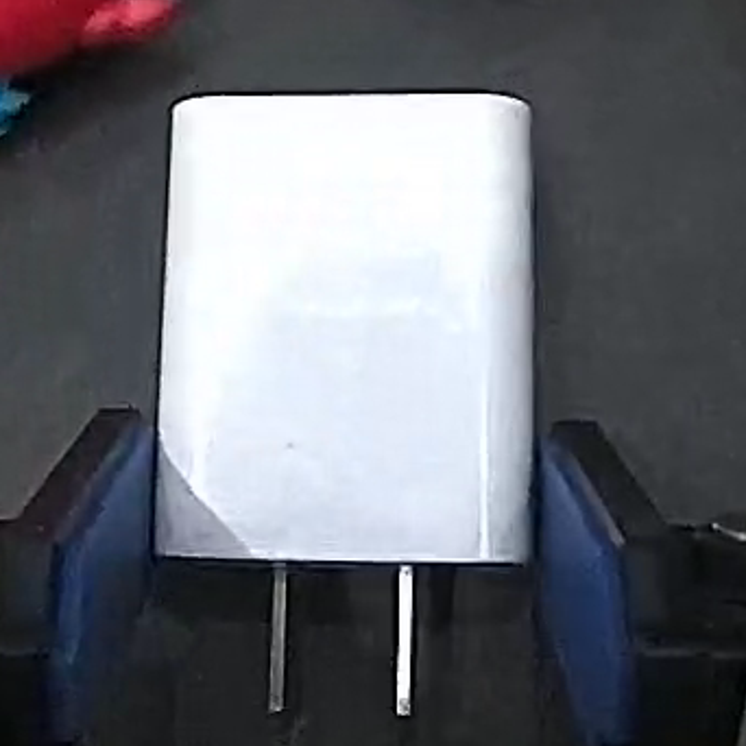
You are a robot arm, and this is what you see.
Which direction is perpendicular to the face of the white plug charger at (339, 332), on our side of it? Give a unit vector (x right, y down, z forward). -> [-0.08, -0.16, -0.98]
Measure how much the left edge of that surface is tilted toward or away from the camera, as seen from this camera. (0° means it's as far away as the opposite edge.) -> 6 degrees away.
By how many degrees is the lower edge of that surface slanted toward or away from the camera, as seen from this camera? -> 10 degrees toward.
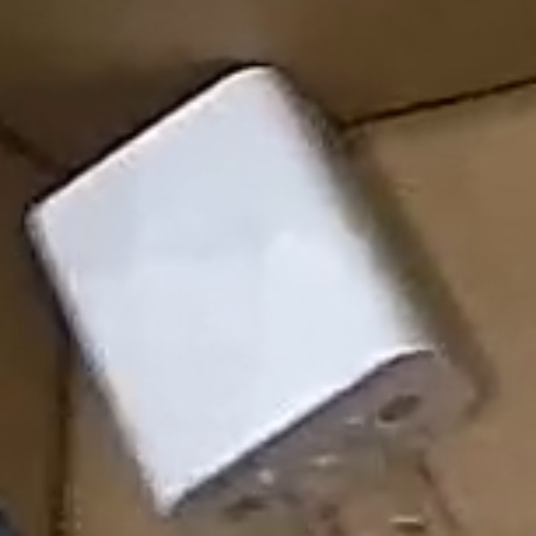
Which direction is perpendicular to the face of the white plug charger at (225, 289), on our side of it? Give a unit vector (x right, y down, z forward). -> [-0.40, -0.28, -0.87]
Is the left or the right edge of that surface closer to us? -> Right.
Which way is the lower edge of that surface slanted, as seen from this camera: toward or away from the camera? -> Toward.
